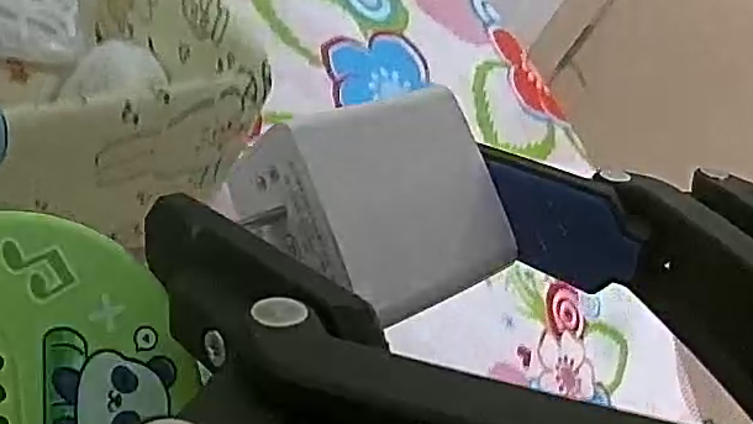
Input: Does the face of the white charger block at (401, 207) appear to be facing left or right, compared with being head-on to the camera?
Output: right
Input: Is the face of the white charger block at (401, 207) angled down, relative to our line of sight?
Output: no
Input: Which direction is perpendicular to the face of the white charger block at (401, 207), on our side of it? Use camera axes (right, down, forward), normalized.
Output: (0.57, -0.32, -0.76)
